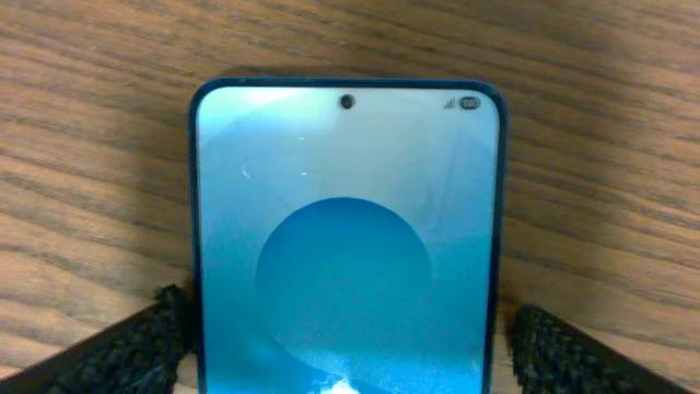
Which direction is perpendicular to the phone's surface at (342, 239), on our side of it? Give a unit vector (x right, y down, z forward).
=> [-0.01, 0.11, -0.99]
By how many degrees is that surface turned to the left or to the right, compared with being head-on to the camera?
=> 2° left
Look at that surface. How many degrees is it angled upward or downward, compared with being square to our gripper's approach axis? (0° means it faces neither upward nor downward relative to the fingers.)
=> 20° up
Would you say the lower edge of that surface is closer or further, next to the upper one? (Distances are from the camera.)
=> further
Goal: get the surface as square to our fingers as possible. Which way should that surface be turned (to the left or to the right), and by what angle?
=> 0°
